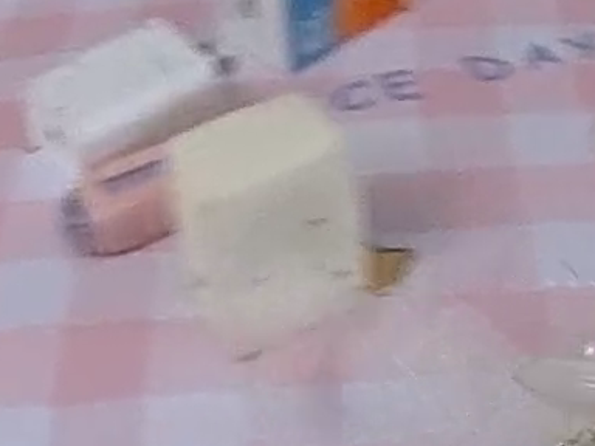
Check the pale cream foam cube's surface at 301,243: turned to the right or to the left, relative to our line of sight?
To the right
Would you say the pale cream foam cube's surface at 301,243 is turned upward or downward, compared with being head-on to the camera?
Downward
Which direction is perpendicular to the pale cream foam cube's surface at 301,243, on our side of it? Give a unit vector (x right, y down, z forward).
x=0.39, y=0.52, z=-0.76
